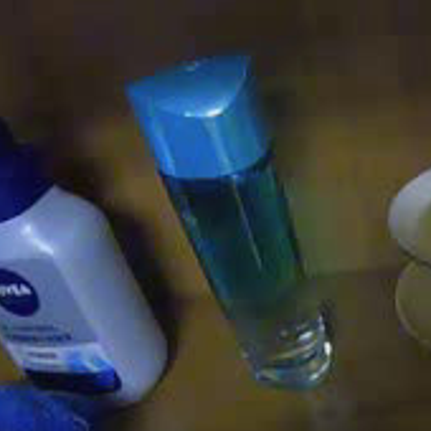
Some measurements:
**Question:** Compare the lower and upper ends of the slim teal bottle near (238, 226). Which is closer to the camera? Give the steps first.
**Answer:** Ends: upper (181, 66); lower (305, 386)
Axis, lower to upper (right, down, forward): x=-0.30, y=-0.77, z=-0.56
Result: the upper end

